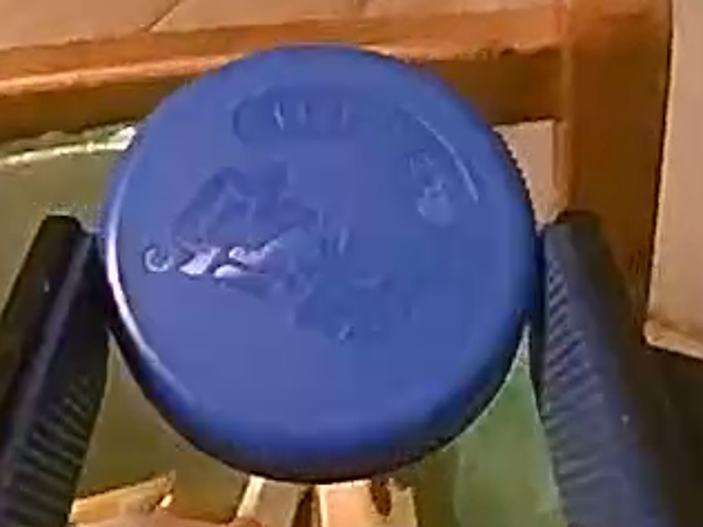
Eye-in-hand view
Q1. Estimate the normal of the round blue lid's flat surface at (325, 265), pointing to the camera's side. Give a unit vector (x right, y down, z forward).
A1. (0.02, -0.38, -0.92)

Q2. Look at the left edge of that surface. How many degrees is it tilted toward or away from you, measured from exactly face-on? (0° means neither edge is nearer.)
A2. 0°

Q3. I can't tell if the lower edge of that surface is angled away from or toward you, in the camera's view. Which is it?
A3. Toward

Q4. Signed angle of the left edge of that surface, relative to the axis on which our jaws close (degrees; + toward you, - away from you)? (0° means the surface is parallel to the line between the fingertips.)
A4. 0

